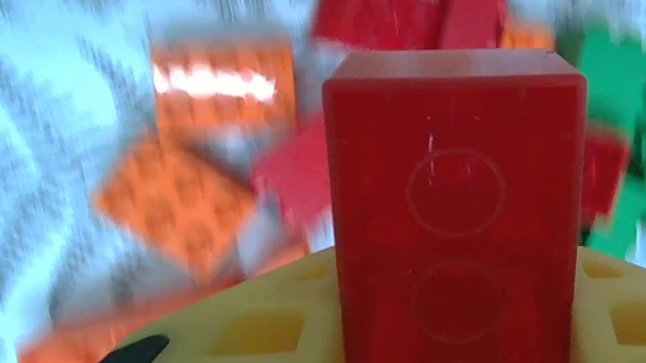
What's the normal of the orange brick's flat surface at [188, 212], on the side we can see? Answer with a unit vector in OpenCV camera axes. x=0.02, y=0.18, z=-0.98
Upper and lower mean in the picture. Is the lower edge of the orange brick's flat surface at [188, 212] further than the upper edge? Yes
